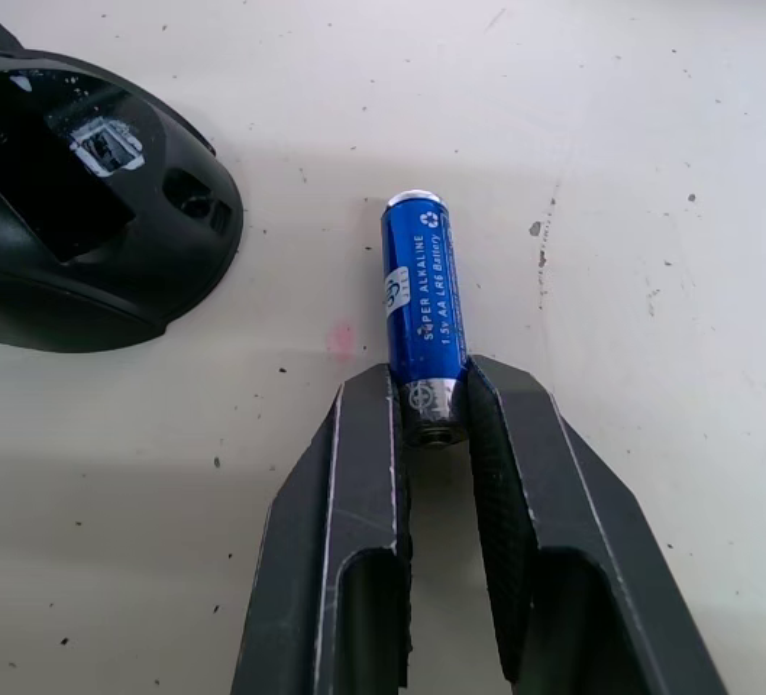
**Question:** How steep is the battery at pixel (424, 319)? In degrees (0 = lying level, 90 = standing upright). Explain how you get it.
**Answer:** Ends: upper (410, 190); lower (437, 445)
Axis, lower to upper (right, down, forward): (-0.06, -0.89, 0.45)
Up: (0.04, -0.47, -0.88)
Result: 1°

